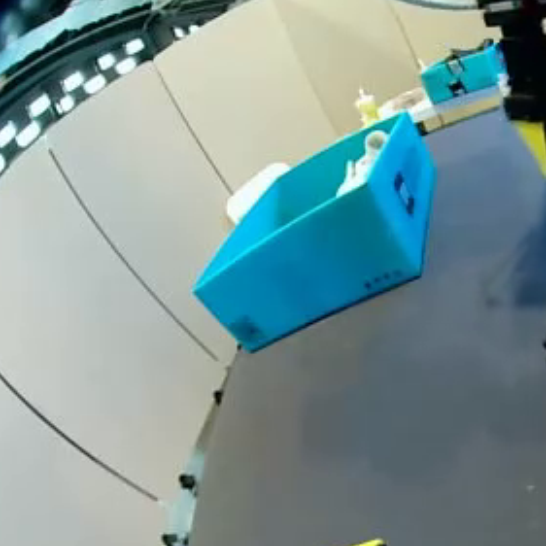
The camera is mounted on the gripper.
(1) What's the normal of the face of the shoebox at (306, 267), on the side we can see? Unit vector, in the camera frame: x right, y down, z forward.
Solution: [-0.28, 0.59, -0.76]
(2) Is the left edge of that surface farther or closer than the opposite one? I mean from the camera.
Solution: farther
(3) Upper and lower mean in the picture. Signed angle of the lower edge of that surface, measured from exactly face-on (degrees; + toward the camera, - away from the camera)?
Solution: -36
